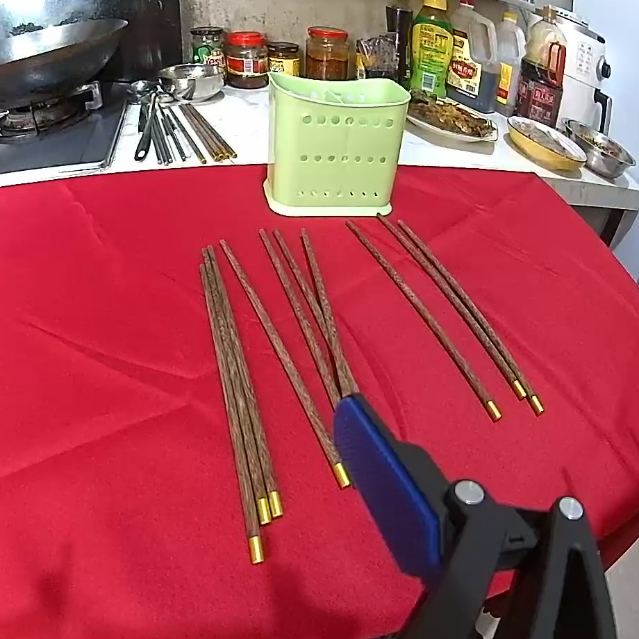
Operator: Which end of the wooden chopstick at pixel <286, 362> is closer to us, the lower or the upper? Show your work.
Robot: Ends: lower <345, 486>; upper <222, 240>
Axis, upper to lower (right, down, forward): (0.45, 0.69, -0.57)
Result: Lower
